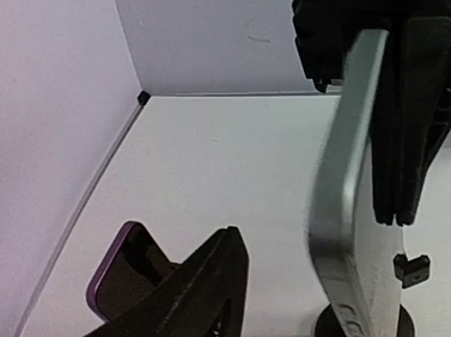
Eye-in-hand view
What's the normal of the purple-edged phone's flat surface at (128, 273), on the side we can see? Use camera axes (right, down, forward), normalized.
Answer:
x=0.89, y=0.03, z=-0.46
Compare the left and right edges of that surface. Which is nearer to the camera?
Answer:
The left edge.
